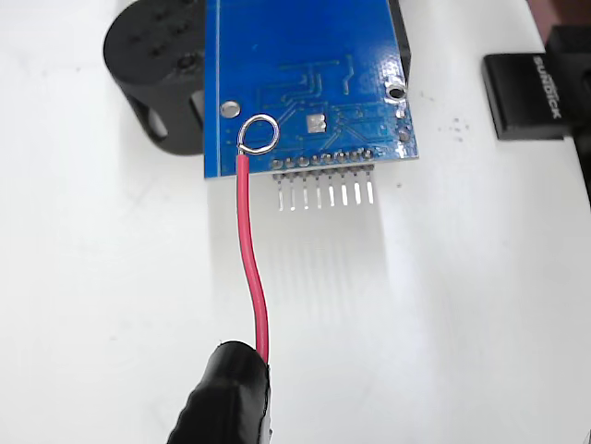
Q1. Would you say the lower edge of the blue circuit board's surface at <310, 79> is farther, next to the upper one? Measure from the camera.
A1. No

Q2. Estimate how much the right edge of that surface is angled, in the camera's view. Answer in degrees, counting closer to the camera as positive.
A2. 4

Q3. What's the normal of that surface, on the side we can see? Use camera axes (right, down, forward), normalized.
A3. (-0.09, -0.36, -0.93)

